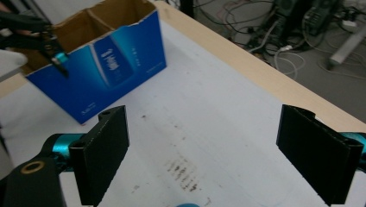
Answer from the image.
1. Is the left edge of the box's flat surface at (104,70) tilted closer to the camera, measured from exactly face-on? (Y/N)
Y
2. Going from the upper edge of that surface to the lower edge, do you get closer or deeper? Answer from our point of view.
deeper
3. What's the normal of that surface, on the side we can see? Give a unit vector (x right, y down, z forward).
[0.64, 0.63, -0.43]
